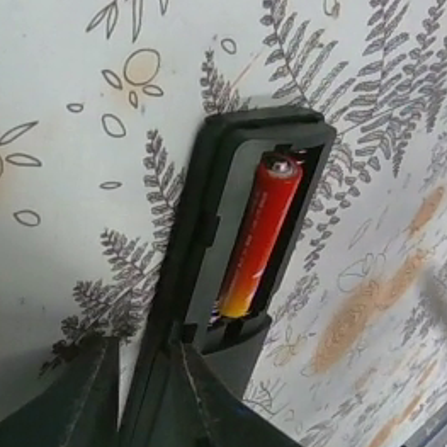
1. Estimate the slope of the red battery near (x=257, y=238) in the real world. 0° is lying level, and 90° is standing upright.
4 degrees
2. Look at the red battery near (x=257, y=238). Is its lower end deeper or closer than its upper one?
Deeper
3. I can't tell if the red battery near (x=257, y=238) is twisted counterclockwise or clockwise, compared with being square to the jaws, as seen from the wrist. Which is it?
Clockwise
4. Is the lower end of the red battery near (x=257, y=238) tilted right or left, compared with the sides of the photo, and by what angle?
Left by 20 degrees
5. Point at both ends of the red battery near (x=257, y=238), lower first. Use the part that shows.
(x=228, y=318) and (x=287, y=155)
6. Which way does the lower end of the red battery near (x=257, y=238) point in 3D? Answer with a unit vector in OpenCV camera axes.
x=-0.25, y=0.81, z=0.54
